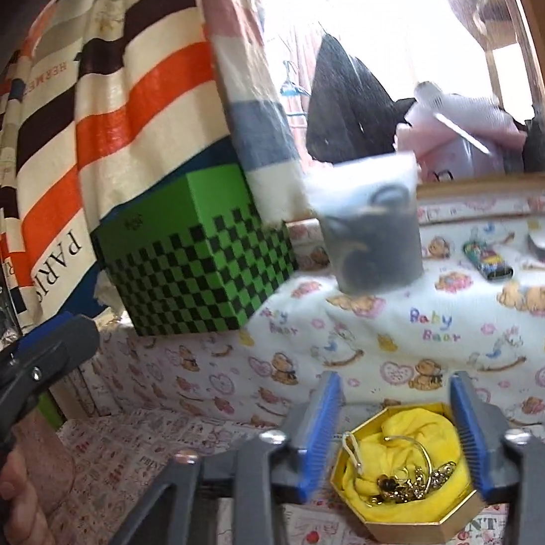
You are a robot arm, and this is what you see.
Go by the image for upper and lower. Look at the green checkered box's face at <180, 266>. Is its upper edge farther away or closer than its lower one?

closer

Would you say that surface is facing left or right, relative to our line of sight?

left

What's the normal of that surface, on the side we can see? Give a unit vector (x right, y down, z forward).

[-0.44, 0.40, -0.81]

